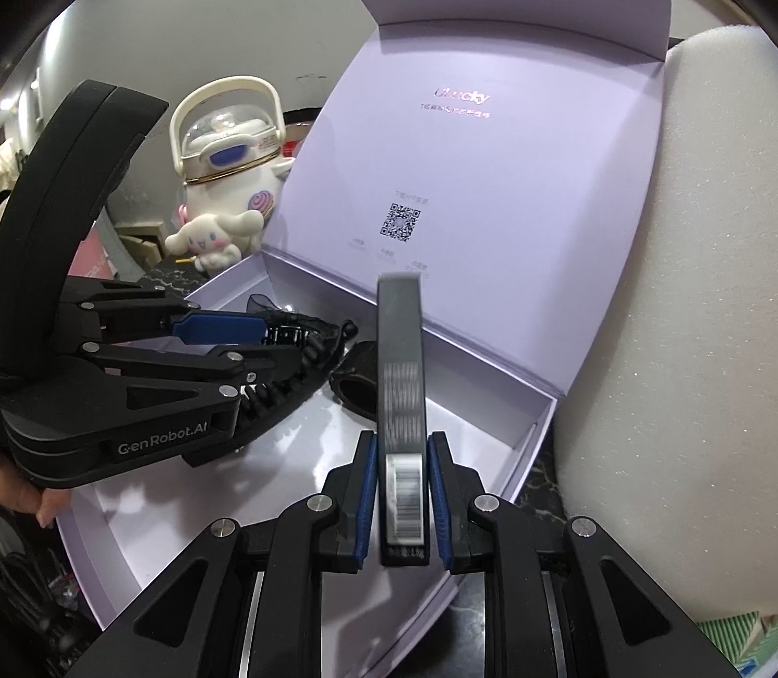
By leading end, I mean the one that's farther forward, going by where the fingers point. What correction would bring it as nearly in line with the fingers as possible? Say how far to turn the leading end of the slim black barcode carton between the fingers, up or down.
Turn it down by 43°
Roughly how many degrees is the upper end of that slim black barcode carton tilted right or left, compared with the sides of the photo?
Left by 2°
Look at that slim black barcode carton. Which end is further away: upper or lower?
Upper
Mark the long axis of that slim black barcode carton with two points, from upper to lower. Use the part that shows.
(397, 274) and (406, 566)
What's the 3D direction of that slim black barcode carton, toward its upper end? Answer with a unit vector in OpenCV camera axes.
[-0.01, -0.82, 0.58]
